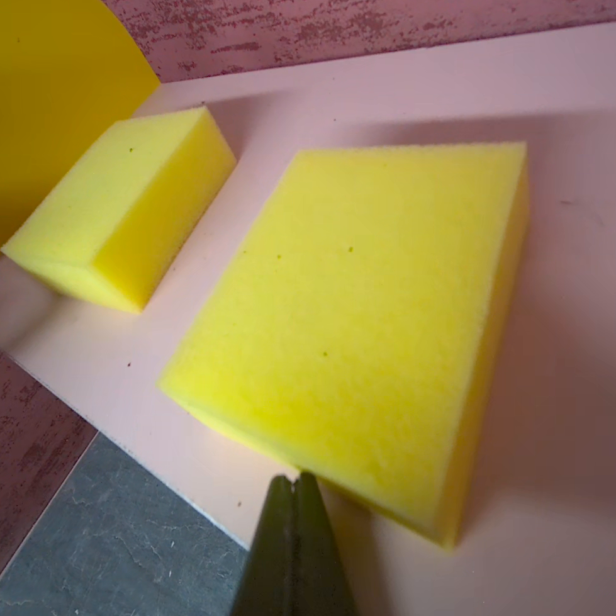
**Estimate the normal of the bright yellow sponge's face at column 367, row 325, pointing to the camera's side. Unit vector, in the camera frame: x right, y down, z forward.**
x=-0.37, y=-0.52, z=-0.77

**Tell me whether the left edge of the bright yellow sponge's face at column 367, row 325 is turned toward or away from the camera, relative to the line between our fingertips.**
Away from the camera

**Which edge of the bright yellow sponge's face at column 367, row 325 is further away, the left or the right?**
The left edge

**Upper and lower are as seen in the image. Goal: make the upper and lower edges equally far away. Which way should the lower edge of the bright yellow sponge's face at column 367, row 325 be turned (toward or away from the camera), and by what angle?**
Turn it 30 degrees away from the camera

